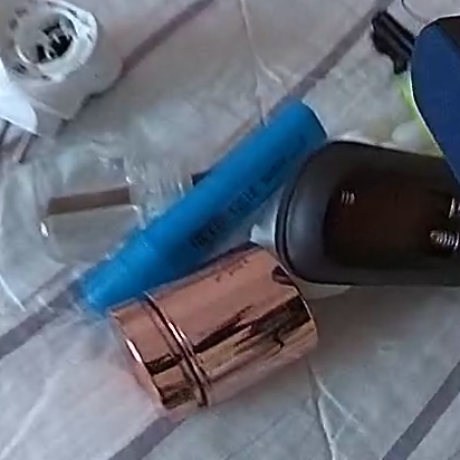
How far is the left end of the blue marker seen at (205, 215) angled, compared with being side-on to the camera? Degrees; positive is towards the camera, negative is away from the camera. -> 5
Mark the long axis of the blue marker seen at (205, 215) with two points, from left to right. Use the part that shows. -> (88, 308) and (315, 114)
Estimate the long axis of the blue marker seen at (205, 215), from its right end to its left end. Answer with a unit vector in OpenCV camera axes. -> (-0.73, 0.68, -0.10)
